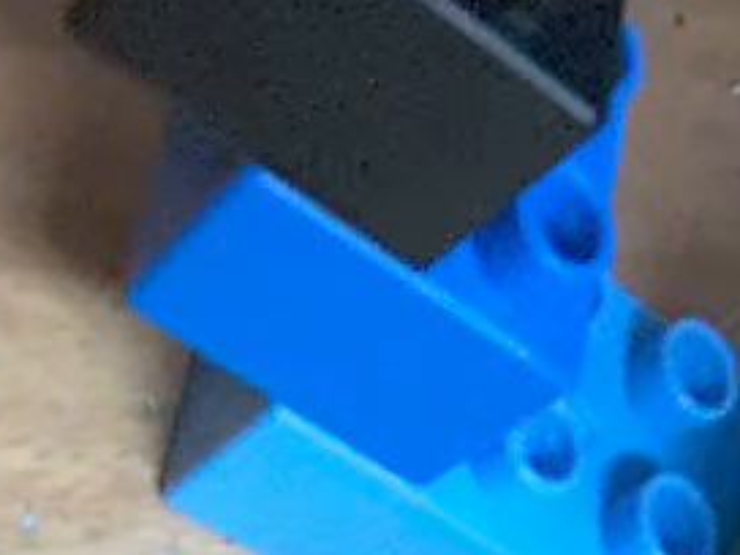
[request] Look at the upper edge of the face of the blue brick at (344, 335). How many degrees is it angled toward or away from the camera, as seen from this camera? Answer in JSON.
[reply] {"direction": "toward", "degrees": 49}
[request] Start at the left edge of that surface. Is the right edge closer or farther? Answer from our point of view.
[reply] Closer.
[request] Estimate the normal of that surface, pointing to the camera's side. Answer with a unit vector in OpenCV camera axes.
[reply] x=-0.17, y=0.73, z=-0.66
